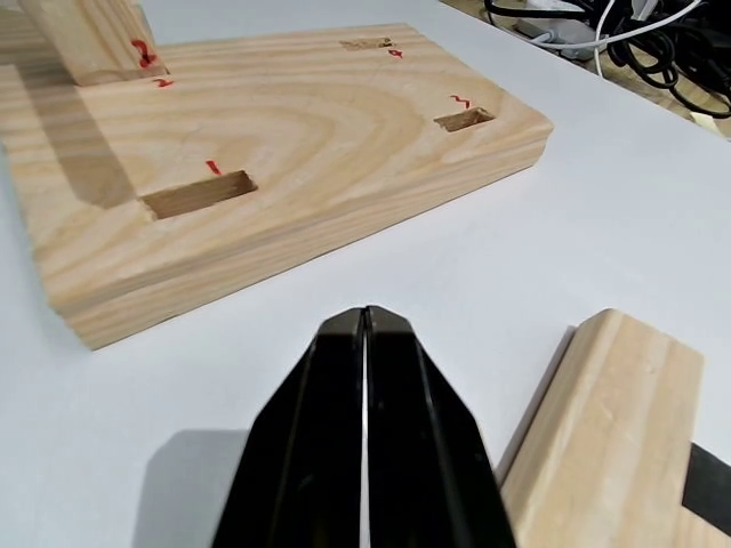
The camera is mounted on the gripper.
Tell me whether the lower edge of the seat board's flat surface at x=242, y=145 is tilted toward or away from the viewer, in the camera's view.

toward

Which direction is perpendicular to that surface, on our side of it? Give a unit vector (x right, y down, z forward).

(0.16, -0.61, -0.78)

